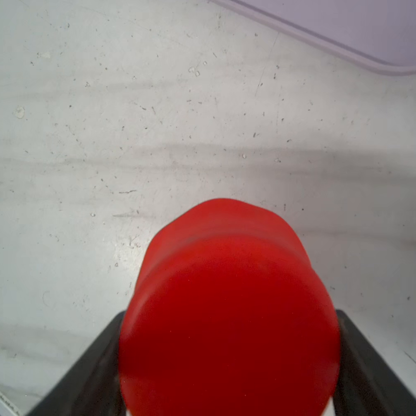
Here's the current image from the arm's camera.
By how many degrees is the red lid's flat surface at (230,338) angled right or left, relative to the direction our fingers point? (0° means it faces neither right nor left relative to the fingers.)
Right by 5°
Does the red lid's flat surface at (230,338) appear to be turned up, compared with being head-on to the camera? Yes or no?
No
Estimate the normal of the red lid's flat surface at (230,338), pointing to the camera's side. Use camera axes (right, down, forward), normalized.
[0.00, 0.20, -0.98]
